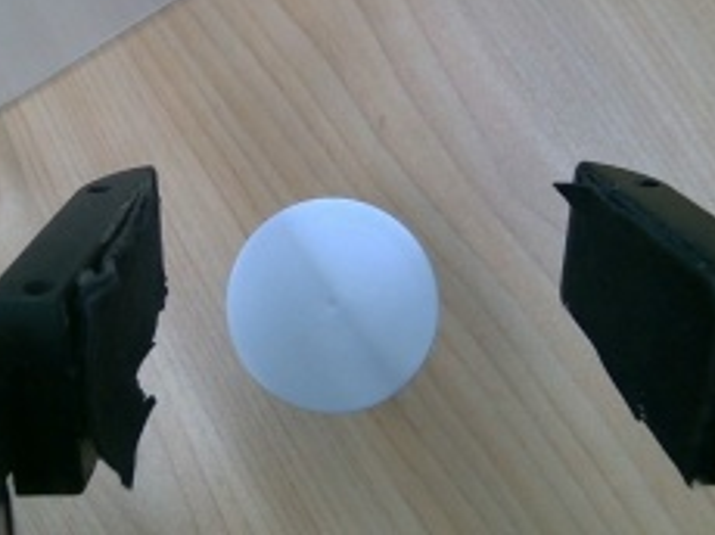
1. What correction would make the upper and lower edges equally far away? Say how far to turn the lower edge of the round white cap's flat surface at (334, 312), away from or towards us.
Turn it towards us by 3°
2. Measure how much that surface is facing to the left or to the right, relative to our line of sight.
Right by 1°
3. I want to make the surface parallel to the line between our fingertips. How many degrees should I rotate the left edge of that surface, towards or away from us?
Turn it towards us by 1°
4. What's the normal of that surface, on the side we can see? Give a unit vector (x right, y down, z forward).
x=0.06, y=0.00, z=-1.00
